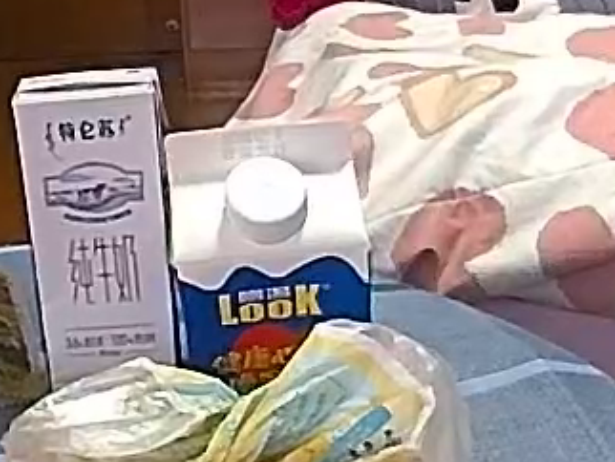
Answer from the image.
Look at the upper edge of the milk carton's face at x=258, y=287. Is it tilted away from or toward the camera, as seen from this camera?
Toward
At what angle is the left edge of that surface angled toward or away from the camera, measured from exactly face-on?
7 deg toward
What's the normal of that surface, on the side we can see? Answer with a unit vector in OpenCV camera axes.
[0.15, 0.44, -0.89]
